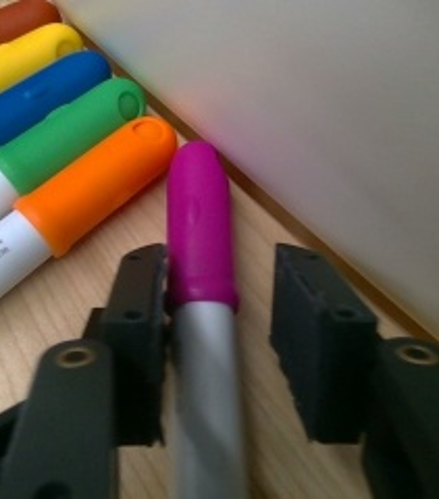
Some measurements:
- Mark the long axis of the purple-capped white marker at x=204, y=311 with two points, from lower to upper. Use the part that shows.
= x=210, y=498 and x=198, y=142
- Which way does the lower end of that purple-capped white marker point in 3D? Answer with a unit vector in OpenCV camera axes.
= (0.05, 0.88, -0.47)
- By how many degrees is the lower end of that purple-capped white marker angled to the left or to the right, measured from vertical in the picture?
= Right by 2°
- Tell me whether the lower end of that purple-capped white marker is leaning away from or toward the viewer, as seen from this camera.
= Toward
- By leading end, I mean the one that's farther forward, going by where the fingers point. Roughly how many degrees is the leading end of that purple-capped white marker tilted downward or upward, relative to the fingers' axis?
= Up by 44°
